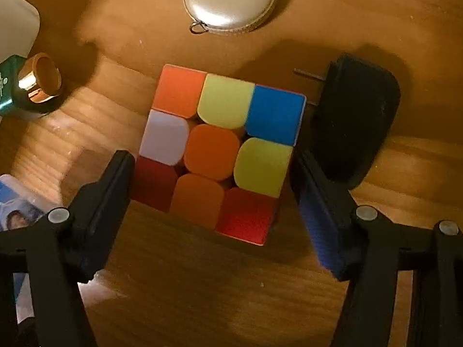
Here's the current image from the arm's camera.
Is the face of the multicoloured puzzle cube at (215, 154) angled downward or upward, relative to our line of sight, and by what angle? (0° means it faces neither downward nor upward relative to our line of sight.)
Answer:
2 deg downward
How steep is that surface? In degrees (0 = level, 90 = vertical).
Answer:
2 deg
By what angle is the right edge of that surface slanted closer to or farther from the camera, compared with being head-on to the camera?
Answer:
12 deg closer to the camera
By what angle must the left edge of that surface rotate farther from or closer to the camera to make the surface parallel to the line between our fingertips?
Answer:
turn it 13 deg closer to the camera
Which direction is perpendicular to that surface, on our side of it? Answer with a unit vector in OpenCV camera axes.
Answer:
(-0.16, 0.10, -0.98)
